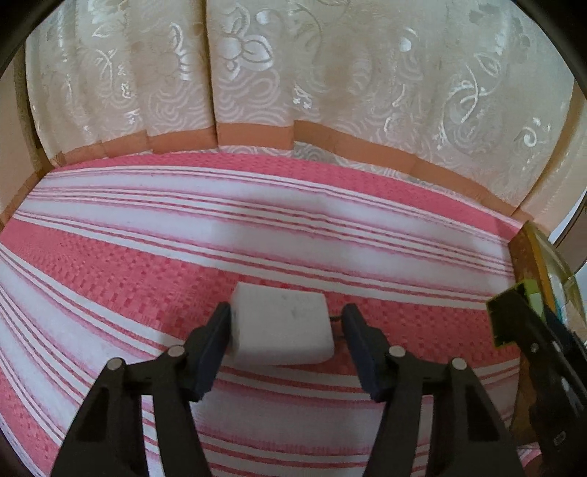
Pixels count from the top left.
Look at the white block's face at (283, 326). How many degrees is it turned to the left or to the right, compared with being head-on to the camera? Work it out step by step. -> Normal (right, down, forward): x=0.30, y=-0.63, z=-0.71
Result: 16 degrees to the right
